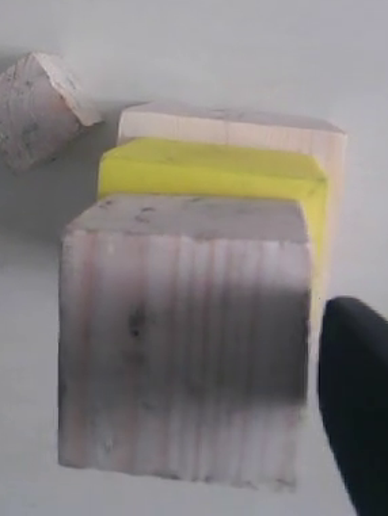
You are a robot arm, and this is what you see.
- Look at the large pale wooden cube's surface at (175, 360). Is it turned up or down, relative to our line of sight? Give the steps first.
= Normal (right, down, forward): [-0.11, 0.23, -0.97]
Result: Down.
